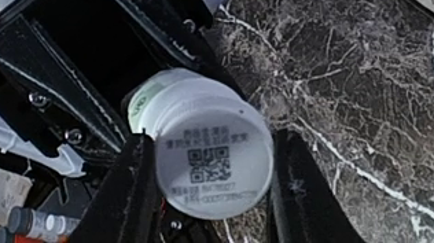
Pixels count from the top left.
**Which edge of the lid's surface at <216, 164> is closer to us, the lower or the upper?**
Upper

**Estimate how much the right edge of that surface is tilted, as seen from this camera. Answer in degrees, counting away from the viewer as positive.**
7

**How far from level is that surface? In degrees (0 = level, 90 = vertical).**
66°

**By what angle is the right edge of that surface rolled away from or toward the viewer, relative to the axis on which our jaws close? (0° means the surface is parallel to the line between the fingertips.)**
6° away

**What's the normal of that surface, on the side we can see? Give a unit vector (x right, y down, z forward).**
x=0.11, y=0.43, z=-0.90

